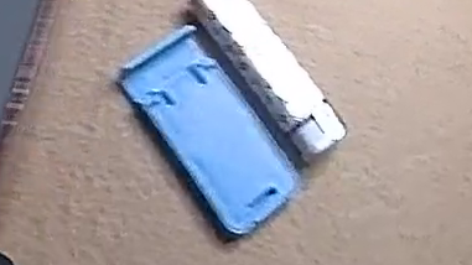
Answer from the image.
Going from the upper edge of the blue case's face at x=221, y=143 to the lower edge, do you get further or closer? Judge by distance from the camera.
Closer
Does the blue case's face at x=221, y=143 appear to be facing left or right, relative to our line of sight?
Right
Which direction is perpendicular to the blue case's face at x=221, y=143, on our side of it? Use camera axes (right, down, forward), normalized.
(0.34, -0.42, -0.84)
